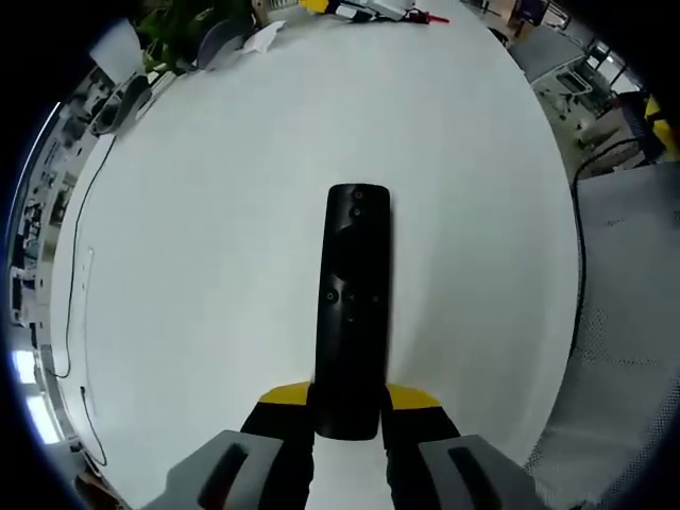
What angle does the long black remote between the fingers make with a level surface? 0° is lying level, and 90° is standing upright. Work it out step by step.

Ends: upper (x=360, y=184); lower (x=345, y=440)
Axis, lower to upper (right, down, forward): [0.07, -0.97, 0.22]
Up: [-0.10, -0.23, -0.97]
Result: 0°

